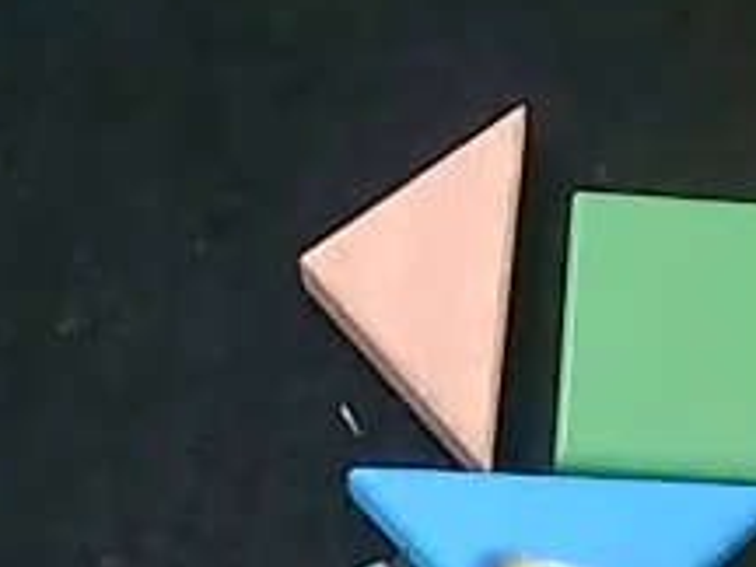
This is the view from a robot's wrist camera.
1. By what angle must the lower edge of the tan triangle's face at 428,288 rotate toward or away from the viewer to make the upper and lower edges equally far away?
Turn it away from the viewer by 27°
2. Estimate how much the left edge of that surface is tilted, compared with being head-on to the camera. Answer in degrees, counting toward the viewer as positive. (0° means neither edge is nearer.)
0
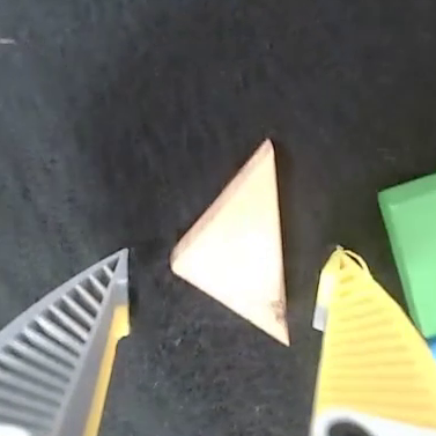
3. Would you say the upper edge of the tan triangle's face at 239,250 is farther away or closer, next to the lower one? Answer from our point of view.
Closer
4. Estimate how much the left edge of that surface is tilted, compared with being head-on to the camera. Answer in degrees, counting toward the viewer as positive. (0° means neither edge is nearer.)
6
